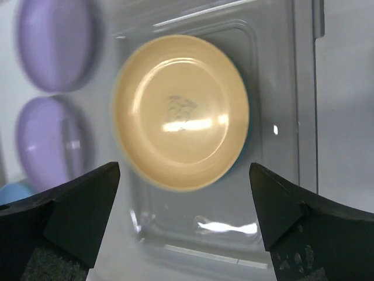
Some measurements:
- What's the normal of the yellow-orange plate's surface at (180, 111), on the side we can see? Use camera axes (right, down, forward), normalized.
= [-0.38, 0.12, -0.92]
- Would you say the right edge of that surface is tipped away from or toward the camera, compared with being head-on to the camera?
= toward
